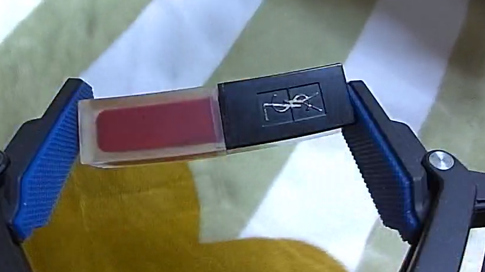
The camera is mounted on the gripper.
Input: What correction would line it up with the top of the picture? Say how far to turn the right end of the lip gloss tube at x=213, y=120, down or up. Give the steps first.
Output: Ends: right x=348, y=92; left x=76, y=135
Result: Turn it 9° down
